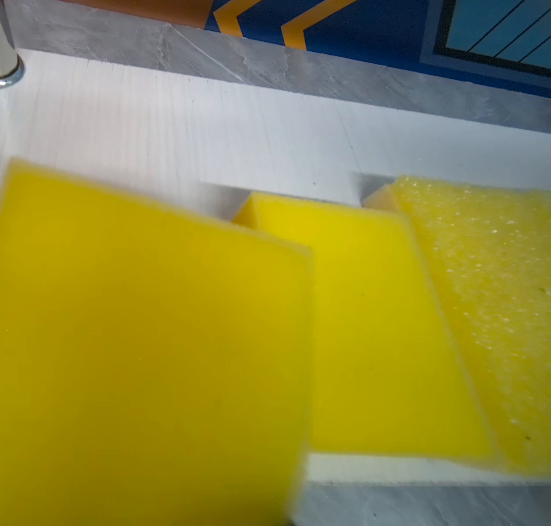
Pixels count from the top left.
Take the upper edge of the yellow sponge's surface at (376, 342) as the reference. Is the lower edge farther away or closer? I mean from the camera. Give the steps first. Normal (right, down, forward): [0.55, -0.40, -0.73]
Result: Closer
